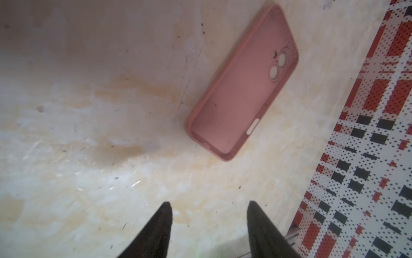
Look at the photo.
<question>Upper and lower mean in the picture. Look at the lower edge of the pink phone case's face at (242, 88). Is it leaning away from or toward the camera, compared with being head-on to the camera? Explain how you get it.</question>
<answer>Normal (right, down, forward): x=0.49, y=0.32, z=-0.81
Result: Away.</answer>
